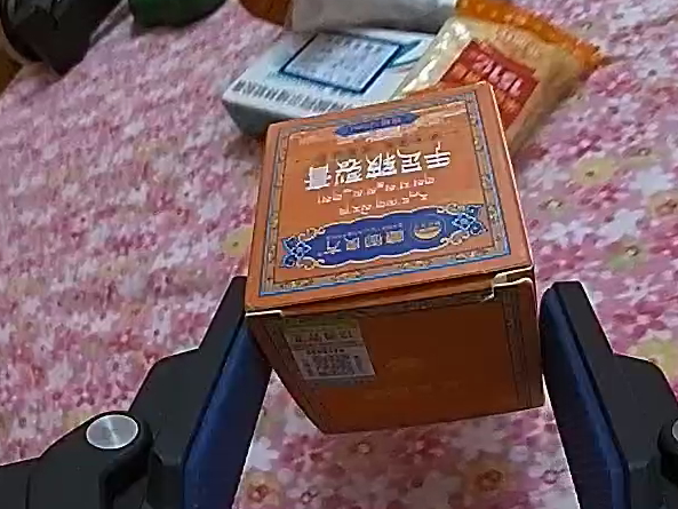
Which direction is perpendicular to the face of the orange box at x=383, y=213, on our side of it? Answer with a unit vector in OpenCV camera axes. [-0.27, -0.60, -0.75]
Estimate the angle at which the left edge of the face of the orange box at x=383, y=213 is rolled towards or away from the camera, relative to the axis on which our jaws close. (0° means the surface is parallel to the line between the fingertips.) Away by 12 degrees.
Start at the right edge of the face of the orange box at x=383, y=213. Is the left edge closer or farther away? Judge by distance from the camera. Farther away.
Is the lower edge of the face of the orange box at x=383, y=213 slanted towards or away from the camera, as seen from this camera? Towards.
